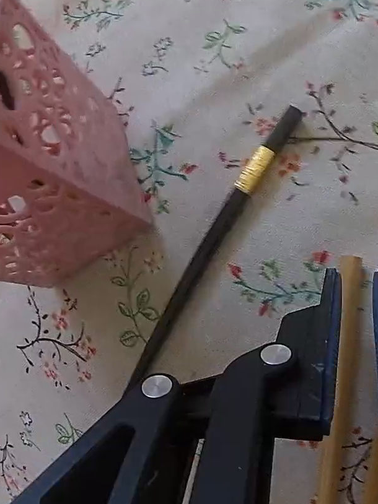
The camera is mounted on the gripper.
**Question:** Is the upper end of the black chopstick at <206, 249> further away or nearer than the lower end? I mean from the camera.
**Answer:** Nearer

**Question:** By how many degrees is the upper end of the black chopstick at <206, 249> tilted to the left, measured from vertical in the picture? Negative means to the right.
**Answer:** -30

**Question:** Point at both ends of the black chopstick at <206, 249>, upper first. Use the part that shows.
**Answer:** <297, 108> and <129, 394>

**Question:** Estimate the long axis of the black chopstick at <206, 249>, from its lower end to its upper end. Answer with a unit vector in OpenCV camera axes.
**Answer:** (0.51, -0.84, -0.16)

